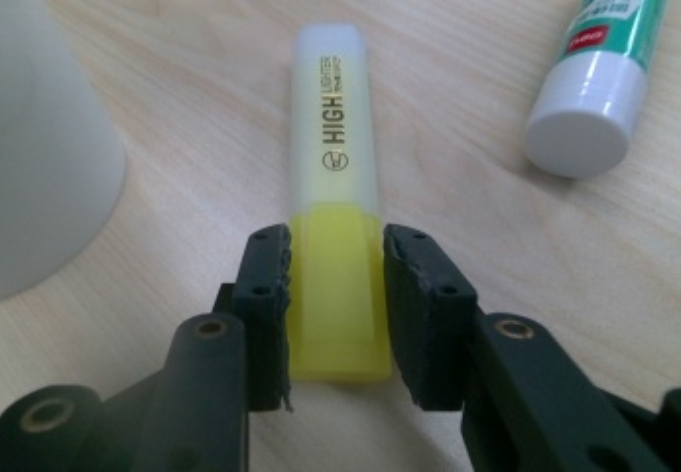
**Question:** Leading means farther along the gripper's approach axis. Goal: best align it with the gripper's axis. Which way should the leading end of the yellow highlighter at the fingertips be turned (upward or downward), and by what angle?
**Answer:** turn it downward by 47 degrees

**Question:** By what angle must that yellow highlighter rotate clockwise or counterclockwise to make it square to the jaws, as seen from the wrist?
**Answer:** 0 degrees

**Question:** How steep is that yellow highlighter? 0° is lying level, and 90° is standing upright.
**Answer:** 3 degrees

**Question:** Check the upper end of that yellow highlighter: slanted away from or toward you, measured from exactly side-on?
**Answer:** away from me

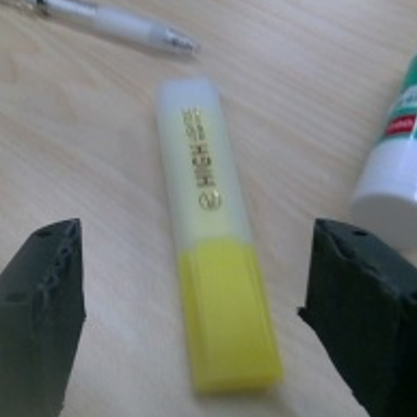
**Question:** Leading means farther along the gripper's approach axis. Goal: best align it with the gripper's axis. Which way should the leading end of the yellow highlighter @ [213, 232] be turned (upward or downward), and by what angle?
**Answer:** turn it downward by 37 degrees

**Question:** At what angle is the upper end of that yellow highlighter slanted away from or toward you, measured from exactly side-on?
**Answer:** away from me by 39 degrees

